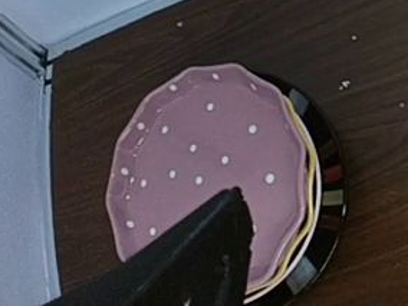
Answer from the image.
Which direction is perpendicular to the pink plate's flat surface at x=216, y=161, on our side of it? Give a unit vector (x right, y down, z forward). x=-0.59, y=-0.27, z=-0.76
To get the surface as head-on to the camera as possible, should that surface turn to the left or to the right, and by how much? turn it to the right by 36°
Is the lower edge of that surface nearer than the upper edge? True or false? true
